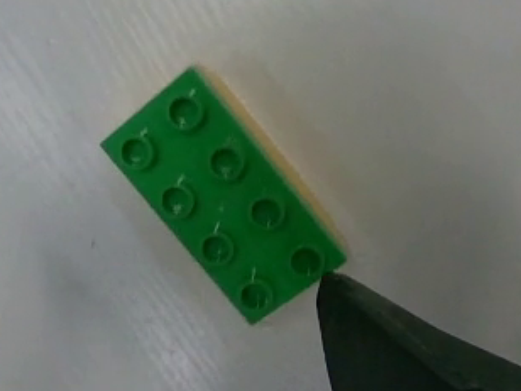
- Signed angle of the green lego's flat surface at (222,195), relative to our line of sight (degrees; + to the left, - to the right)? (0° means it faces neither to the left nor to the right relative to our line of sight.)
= 5
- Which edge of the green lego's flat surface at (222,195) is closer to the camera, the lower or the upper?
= The upper edge.
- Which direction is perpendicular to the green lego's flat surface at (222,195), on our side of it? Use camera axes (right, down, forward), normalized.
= x=-0.02, y=0.22, z=-0.97
